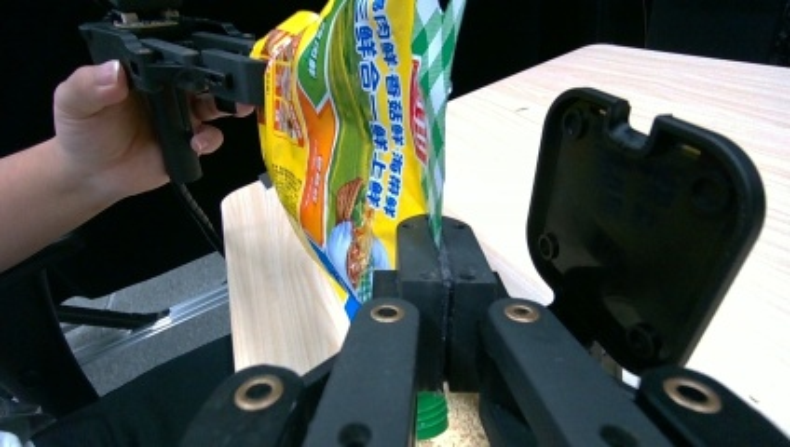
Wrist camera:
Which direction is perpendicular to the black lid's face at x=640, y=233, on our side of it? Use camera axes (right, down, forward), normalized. x=-0.97, y=0.17, z=-0.17
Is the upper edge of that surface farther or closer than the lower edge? Closer.
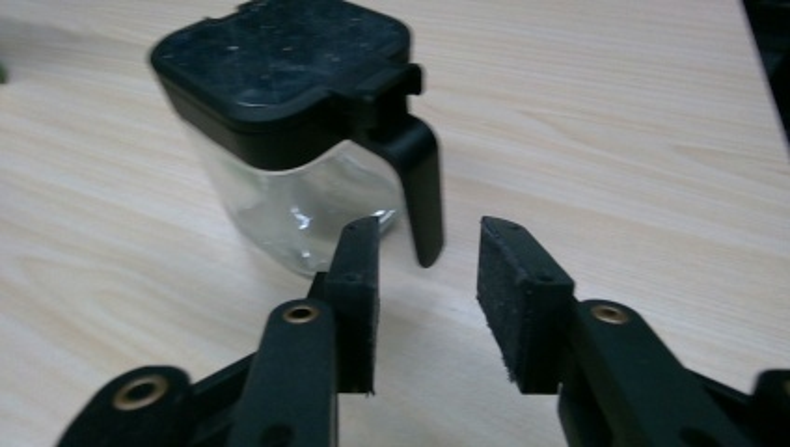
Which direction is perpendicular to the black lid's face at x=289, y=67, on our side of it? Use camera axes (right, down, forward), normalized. x=-0.02, y=-0.59, z=-0.80
